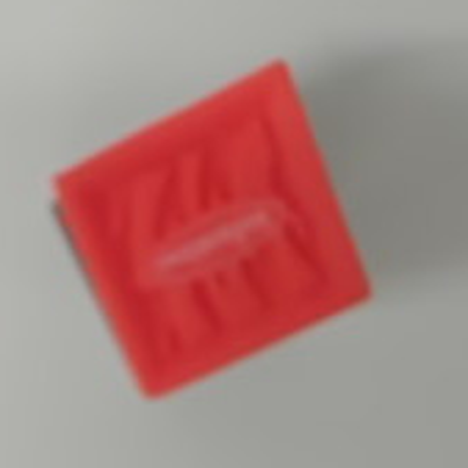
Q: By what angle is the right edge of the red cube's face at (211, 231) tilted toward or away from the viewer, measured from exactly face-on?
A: away by 5°
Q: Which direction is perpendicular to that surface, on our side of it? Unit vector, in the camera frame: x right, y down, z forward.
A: (0.11, -0.01, -0.99)
